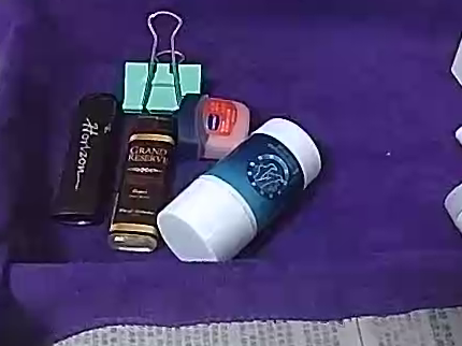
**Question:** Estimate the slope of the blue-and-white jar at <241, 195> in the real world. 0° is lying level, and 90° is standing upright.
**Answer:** 3 degrees

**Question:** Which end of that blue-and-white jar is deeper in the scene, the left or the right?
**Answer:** the right end

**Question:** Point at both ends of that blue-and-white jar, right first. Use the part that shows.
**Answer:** <309, 136> and <173, 255>

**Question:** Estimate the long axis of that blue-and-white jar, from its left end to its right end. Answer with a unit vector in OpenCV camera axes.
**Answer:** x=0.68, y=-0.57, z=0.47

